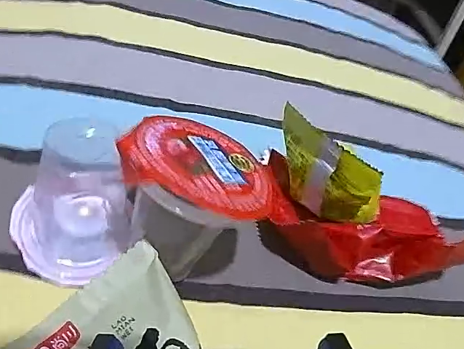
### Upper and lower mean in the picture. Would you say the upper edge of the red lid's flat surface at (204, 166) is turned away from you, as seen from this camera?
yes

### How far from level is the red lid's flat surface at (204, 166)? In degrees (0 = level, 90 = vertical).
9 degrees

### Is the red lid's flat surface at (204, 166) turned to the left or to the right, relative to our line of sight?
to the right

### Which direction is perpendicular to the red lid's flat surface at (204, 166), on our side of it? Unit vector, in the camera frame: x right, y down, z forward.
(0.42, -0.67, -0.61)

